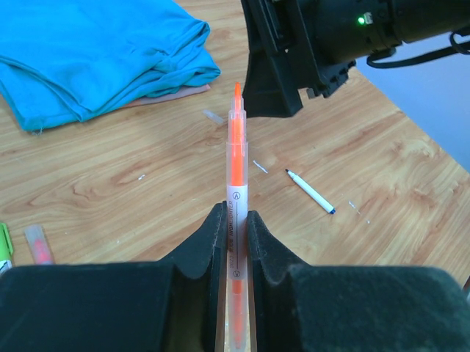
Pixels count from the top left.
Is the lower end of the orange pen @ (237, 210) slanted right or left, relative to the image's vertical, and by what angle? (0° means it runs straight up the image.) 0 degrees.
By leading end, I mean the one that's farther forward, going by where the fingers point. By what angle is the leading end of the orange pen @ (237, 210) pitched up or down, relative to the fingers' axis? Up by 51 degrees.
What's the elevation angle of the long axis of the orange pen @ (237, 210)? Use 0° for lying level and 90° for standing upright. 41 degrees.
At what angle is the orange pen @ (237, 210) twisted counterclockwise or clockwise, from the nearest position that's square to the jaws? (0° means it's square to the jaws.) Counterclockwise by 2 degrees.
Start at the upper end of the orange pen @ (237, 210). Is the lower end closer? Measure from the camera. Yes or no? No.
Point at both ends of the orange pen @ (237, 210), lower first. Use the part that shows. (237, 350) and (237, 83)
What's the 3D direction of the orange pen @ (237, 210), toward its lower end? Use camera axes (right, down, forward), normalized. (0.00, 0.98, 0.18)
